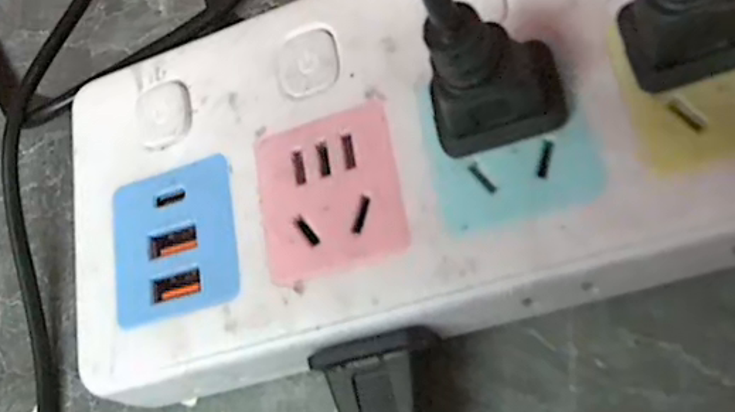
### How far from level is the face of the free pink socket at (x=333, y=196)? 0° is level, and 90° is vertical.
0°.

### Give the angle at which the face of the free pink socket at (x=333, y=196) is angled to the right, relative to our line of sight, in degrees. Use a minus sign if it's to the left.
-24

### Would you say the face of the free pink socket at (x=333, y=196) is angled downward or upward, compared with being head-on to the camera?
Up.

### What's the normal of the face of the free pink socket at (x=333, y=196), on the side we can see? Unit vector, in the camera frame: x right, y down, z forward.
x=-0.37, y=-0.24, z=-0.90

